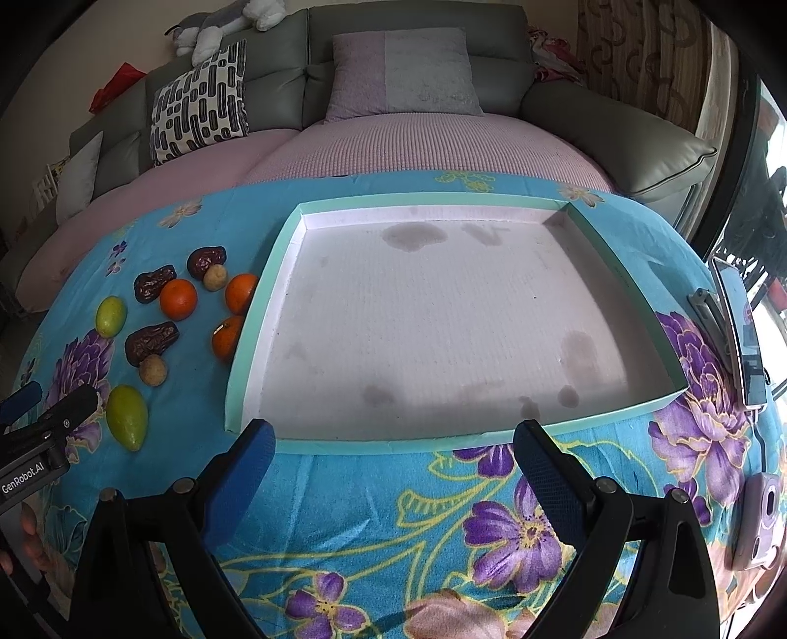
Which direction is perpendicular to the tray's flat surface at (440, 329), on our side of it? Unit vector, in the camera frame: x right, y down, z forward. (-0.05, -0.64, -0.77)
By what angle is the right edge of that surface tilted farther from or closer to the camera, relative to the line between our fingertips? 3° closer.
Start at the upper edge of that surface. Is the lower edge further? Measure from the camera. No.
